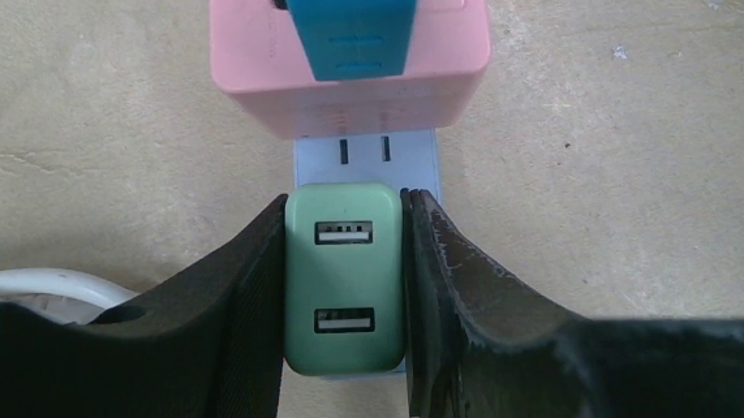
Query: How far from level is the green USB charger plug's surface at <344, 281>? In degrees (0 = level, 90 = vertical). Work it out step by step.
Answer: Normal (right, down, forward): [0.00, -0.07, -1.00]
Up: [-0.03, -0.06, -1.00]
Result: 2 degrees
